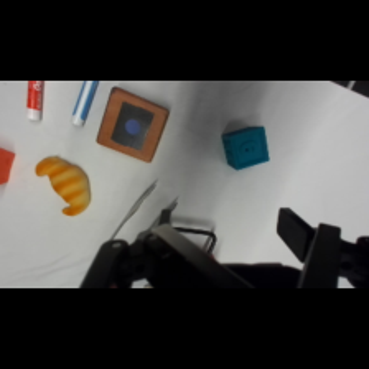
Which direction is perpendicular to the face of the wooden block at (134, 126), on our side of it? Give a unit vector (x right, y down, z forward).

(0.07, 0.27, -0.96)

